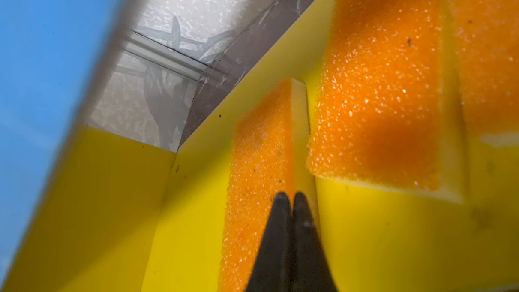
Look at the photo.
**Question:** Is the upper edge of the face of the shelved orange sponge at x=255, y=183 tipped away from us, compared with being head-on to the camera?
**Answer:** yes

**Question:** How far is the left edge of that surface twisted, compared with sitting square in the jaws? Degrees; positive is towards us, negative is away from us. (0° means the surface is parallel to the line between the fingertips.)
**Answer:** -52

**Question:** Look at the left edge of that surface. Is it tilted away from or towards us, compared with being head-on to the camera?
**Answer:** away

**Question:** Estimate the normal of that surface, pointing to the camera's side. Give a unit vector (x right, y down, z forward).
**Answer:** (-0.83, -0.27, -0.49)

